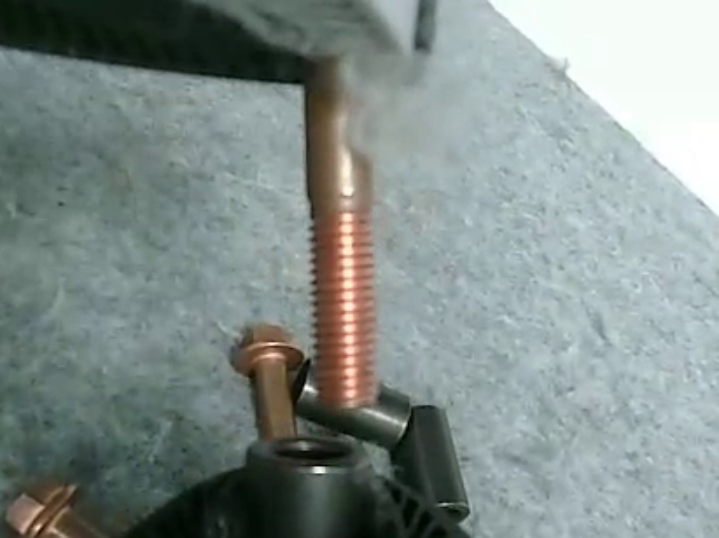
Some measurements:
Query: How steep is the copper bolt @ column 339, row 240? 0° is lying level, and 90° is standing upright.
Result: 35°
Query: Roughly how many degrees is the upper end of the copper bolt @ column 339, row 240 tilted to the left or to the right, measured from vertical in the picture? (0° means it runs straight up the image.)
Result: To the left by 5°
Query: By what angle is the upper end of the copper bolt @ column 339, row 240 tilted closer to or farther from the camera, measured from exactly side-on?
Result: Farther from the camera by 5°
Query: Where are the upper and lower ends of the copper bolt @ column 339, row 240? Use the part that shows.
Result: column 324, row 62 and column 353, row 407
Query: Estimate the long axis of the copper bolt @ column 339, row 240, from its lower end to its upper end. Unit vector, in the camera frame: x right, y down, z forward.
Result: [-0.08, -1.00, 0.04]
